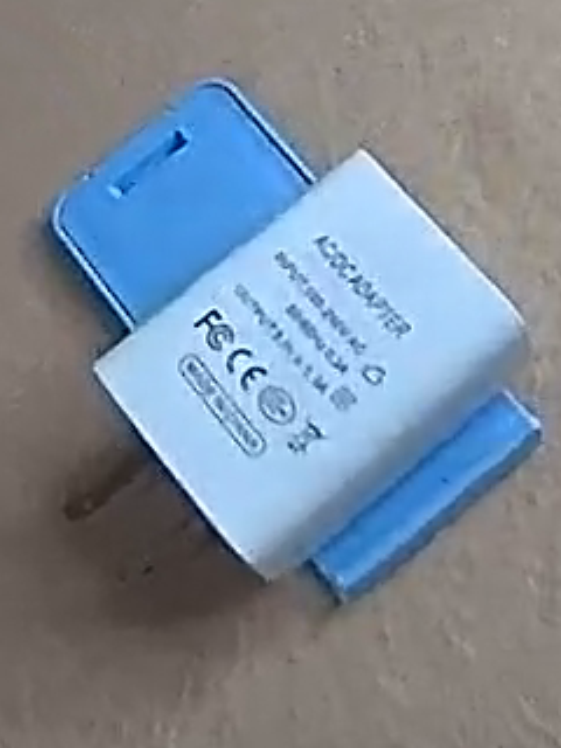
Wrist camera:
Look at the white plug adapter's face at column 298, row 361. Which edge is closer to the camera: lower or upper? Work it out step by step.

Normal (right, down, forward): [-0.22, -0.26, -0.94]
Result: the lower edge

